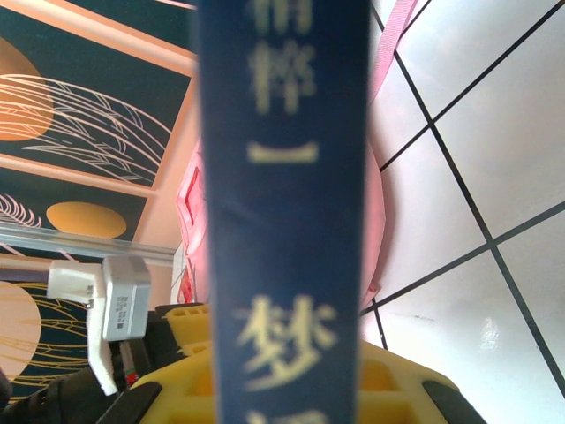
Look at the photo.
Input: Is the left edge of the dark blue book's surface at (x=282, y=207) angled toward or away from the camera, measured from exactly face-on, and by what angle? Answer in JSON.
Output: {"direction": "toward", "degrees": 1}
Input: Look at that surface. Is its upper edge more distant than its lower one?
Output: No
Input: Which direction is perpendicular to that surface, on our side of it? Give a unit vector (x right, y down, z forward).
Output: (0.01, 0.16, -0.99)
